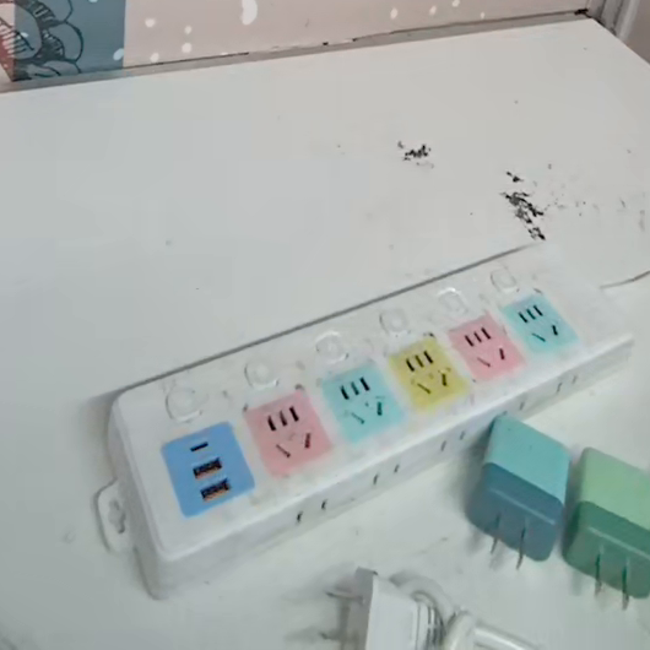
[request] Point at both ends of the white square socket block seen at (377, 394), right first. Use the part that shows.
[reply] (612, 290) and (118, 510)
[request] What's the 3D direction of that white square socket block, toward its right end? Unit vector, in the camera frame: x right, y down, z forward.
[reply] [0.86, -0.26, 0.45]
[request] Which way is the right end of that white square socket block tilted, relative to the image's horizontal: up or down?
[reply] up
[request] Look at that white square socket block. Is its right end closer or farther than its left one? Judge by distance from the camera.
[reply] farther
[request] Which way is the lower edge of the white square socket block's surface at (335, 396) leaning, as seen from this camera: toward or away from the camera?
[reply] toward
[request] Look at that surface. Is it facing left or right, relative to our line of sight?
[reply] right
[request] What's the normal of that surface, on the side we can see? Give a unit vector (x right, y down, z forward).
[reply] [0.18, -0.66, -0.73]
